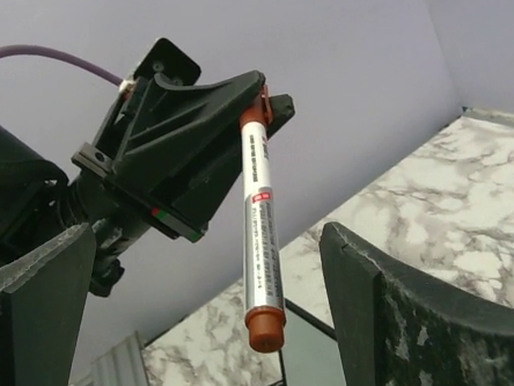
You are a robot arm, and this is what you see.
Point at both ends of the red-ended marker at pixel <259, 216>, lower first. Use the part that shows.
<268, 353> and <251, 87>
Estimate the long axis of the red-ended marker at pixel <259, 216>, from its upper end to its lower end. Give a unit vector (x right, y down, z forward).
x=0.04, y=0.66, z=-0.75
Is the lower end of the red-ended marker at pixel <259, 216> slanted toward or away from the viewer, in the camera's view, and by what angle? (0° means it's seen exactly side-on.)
toward the viewer by 51 deg
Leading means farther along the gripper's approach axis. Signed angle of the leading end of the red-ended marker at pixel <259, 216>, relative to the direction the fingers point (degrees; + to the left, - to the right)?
-1
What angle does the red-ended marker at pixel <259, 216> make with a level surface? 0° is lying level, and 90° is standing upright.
9 deg
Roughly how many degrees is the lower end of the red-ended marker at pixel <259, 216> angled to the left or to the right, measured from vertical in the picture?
to the right by 4 deg
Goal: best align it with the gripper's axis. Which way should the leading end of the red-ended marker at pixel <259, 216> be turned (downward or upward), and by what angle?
turn it upward by 11 deg
